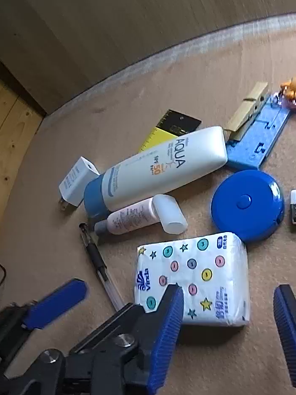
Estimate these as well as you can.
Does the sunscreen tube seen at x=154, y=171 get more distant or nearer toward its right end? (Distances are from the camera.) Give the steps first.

Ends: right x=227, y=142; left x=82, y=204
Axis, left to right (right, down, forward): [0.81, -0.31, -0.50]
Result: Nearer.

